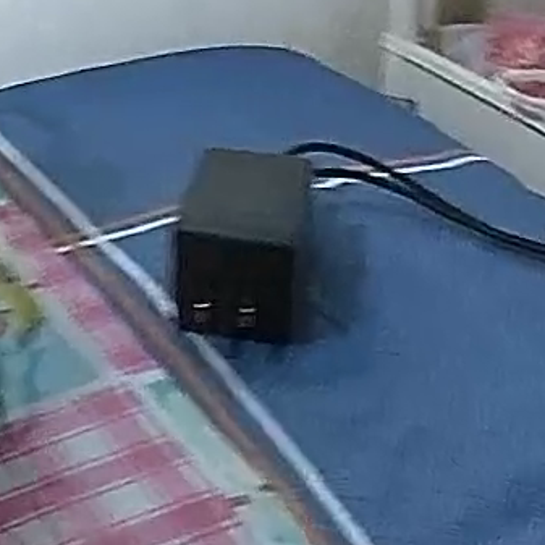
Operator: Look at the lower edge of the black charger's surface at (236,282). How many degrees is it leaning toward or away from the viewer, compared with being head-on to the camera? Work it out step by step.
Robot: Normal (right, down, forward): (-0.10, 0.48, -0.87)
Result: 30° away.
